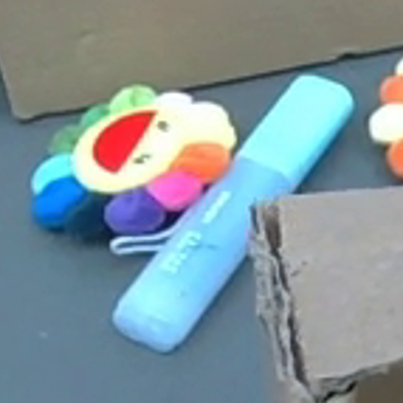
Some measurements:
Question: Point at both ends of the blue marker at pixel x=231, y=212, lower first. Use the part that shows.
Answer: x=132, y=341 and x=334, y=79

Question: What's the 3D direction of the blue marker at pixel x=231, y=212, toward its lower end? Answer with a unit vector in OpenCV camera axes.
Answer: [-0.53, 0.66, -0.53]

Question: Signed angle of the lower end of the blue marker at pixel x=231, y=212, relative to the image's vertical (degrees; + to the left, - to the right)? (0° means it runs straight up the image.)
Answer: 38

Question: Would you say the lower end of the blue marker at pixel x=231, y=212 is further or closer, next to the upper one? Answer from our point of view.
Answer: Closer.

